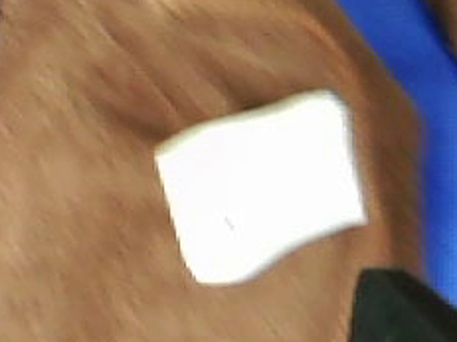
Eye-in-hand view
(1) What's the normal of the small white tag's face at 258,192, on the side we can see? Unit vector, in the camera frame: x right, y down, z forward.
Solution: x=0.35, y=0.35, z=-0.87
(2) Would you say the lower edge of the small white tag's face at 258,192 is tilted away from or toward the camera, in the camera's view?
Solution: Away
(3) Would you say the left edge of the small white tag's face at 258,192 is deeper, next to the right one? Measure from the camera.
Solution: Nope
